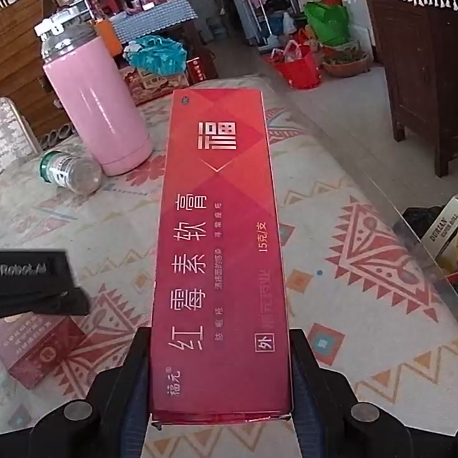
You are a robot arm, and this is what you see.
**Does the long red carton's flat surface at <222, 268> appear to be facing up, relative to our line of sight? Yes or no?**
Yes.

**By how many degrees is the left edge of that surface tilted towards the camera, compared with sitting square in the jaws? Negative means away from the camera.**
1

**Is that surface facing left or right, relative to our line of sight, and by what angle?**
2 degrees right.

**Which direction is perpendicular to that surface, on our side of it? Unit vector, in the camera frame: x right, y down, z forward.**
[0.04, -0.53, -0.84]

